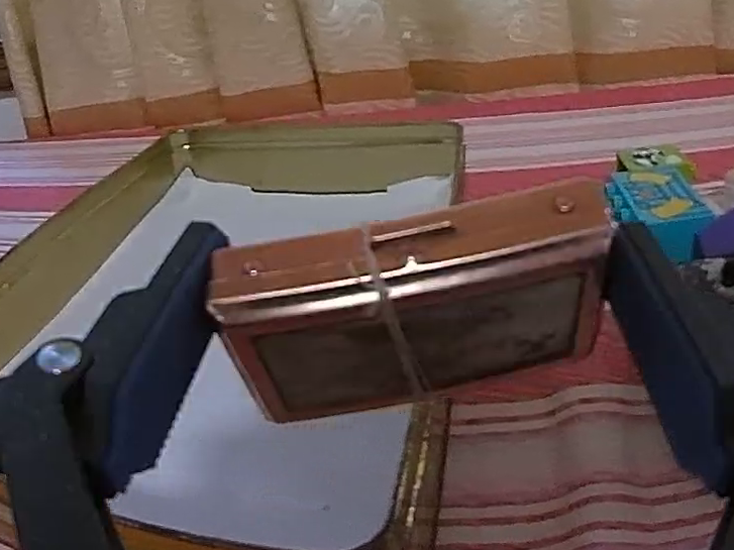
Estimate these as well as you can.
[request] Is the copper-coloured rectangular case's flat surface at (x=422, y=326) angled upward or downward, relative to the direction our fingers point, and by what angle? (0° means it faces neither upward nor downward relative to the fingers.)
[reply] 9 deg down.
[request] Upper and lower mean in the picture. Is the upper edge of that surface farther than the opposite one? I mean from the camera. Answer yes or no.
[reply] No.
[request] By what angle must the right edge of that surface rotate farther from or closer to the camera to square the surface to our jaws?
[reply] Turn it 10 deg closer to the camera.
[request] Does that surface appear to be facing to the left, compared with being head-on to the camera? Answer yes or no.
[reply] No.
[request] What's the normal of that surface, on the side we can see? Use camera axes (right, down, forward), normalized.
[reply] (0.12, 0.68, -0.73)
